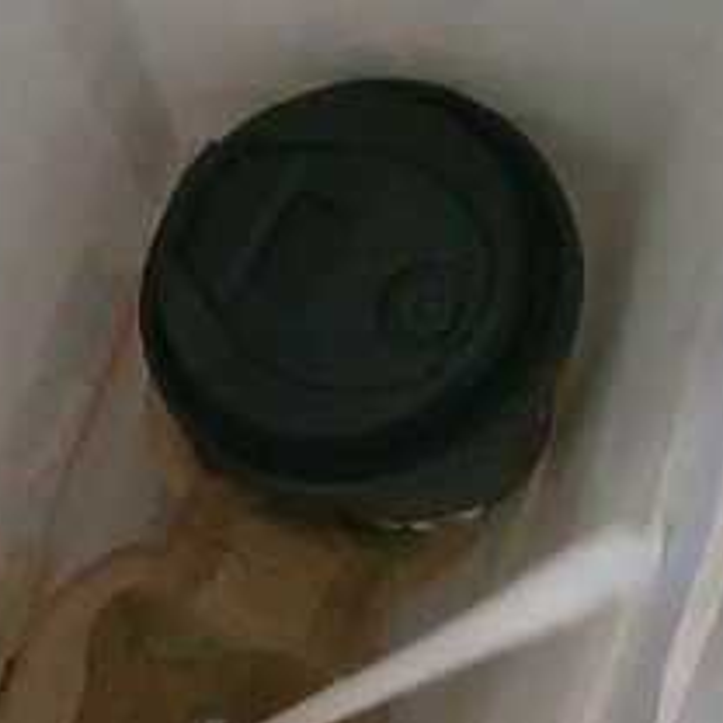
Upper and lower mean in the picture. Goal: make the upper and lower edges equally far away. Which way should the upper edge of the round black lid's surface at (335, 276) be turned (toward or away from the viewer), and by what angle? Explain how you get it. Normal (right, down, forward): (-0.17, -0.29, -0.94)
Result: Turn it toward the viewer by 20°
